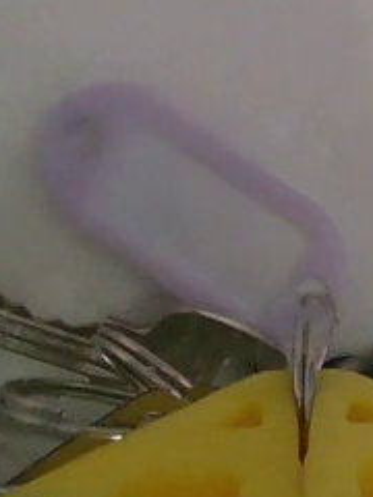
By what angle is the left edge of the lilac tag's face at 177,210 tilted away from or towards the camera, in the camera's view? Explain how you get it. Normal (right, down, forward): [0.22, 0.04, -0.97]
Result: Towards by 12 degrees.
